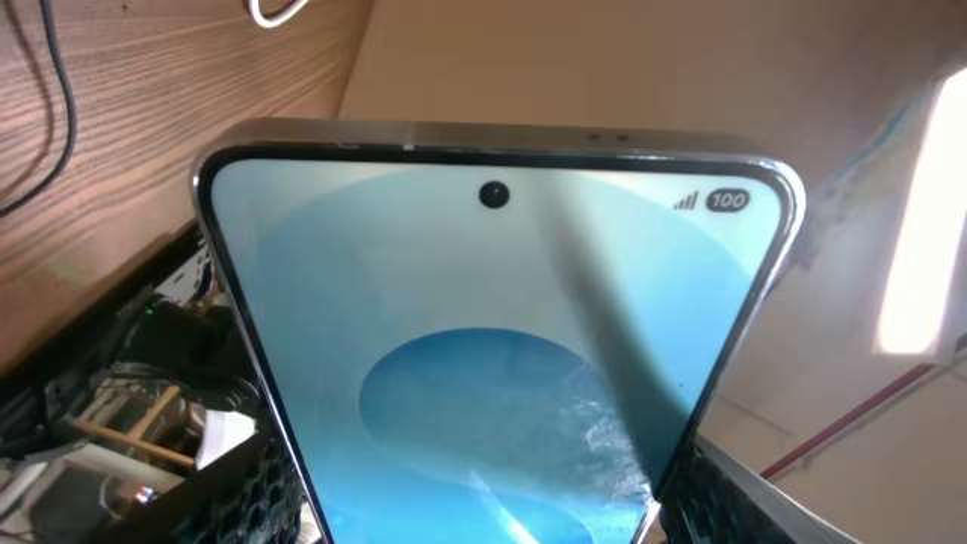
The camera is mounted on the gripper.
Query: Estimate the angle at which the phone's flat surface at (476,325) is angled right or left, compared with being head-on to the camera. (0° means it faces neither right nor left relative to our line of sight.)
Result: Left by 2°.
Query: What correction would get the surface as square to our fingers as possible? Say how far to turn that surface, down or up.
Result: Turn it up by 6°.
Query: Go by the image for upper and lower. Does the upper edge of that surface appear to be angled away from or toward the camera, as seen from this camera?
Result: Toward.
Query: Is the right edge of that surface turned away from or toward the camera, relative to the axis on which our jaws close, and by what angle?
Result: 0°.
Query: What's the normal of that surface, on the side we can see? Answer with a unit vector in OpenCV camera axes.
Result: x=-0.01, y=0.53, z=-0.85
